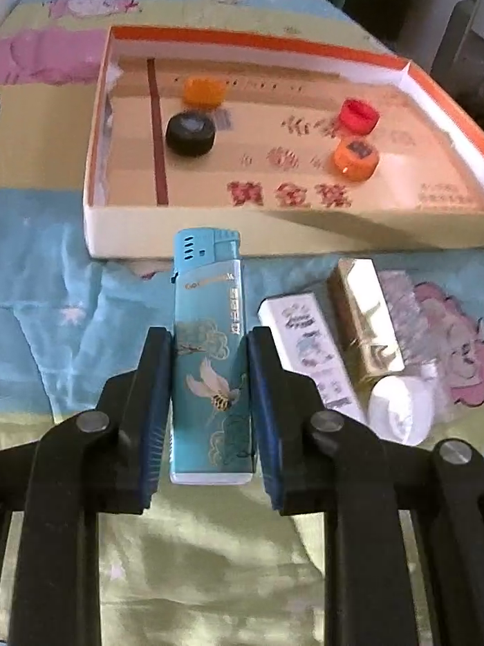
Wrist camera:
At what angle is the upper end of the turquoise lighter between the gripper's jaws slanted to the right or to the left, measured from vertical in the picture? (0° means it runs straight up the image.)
1 degree left
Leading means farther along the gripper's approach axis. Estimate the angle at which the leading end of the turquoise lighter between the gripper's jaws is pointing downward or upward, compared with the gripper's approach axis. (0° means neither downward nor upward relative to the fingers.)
39 degrees up
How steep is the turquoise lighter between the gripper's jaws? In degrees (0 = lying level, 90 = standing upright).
8 degrees
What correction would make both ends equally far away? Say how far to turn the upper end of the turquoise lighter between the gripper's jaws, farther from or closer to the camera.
Turn it 21 degrees closer to the camera
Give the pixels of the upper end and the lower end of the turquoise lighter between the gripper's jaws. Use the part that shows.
<207, 228> and <213, 486>
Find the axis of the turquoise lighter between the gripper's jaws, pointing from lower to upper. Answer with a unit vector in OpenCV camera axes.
x=-0.06, y=-0.92, z=0.39
